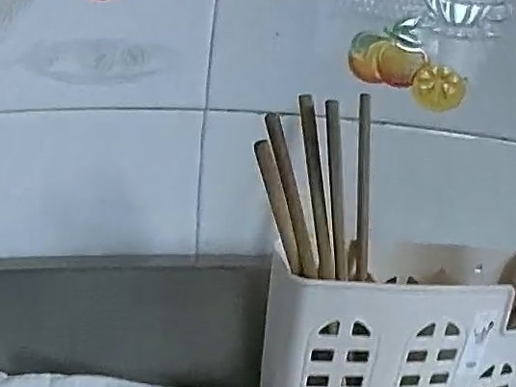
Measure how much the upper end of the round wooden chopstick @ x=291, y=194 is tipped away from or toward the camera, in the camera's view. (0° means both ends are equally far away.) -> Toward the camera by 30 degrees.
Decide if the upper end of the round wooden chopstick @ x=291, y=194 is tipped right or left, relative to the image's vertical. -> Left.
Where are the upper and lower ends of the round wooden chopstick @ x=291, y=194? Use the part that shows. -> x=271, y=112 and x=311, y=277
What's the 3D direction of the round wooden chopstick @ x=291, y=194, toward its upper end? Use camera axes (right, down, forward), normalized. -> x=-0.24, y=-0.84, z=-0.48
